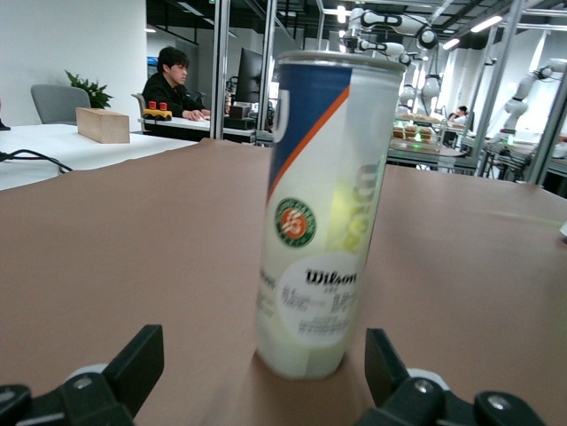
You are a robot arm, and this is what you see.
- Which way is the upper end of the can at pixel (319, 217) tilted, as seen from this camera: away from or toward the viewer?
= toward the viewer
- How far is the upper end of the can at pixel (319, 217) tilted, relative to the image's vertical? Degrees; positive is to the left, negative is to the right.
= -8
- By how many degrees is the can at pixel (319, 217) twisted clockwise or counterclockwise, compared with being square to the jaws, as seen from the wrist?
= 7° clockwise
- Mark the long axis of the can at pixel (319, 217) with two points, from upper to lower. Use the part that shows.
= (341, 52) and (297, 379)
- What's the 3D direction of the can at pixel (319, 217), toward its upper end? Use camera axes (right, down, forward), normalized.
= (0.09, -0.94, -0.32)
